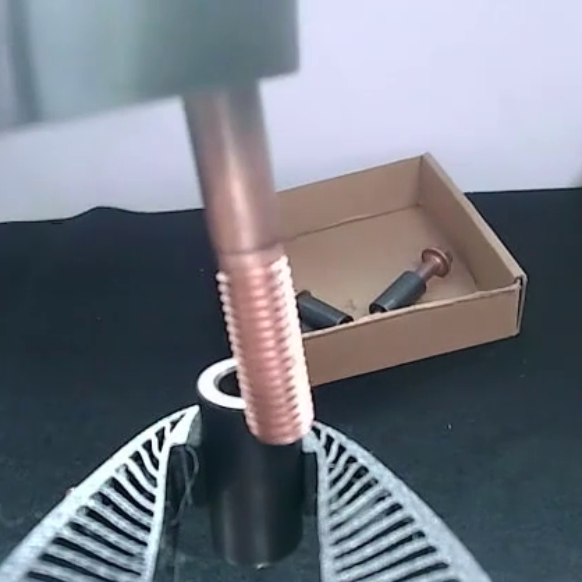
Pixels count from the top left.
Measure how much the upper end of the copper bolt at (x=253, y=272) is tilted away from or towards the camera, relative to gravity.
Away from the camera by 17 degrees

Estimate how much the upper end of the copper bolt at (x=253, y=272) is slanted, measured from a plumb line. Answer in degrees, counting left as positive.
-6

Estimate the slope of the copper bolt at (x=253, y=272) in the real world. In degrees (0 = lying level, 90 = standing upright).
72 degrees

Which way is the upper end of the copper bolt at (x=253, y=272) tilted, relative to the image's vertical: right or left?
Left

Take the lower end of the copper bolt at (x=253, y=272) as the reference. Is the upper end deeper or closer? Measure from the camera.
Closer

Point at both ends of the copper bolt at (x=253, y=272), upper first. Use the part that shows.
(x=219, y=88) and (x=284, y=443)

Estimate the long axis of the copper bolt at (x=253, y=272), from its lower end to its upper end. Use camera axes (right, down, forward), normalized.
x=-0.15, y=-0.92, z=-0.35

